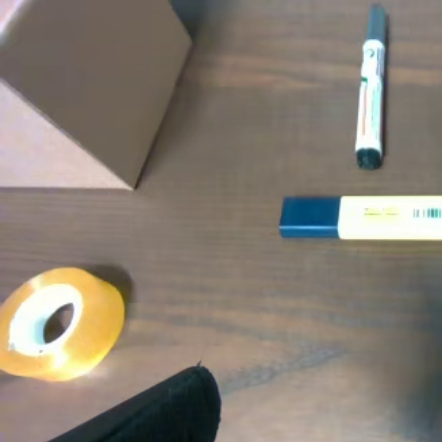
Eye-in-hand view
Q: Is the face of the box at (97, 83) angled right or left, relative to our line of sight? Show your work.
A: Normal (right, down, forward): (0.89, 0.03, -0.46)
Result: Right.
